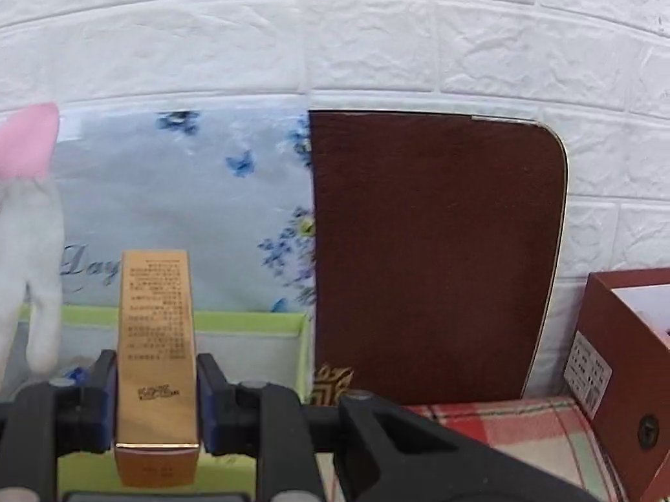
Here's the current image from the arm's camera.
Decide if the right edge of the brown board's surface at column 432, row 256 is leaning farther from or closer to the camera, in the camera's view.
Farther
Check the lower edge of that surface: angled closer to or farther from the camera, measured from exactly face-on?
Farther
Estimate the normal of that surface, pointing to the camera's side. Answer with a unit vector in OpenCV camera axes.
(0.07, 0.34, -0.94)
